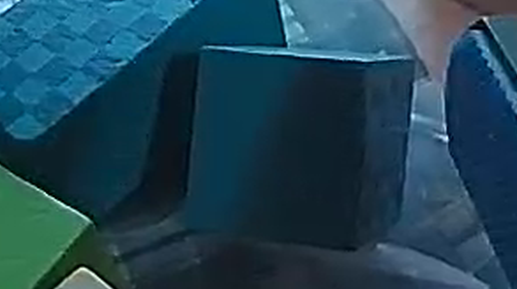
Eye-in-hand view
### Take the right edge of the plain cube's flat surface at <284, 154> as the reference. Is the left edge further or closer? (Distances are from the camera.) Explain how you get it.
Normal (right, down, forward): x=-0.29, y=0.16, z=-0.94
Result: Further

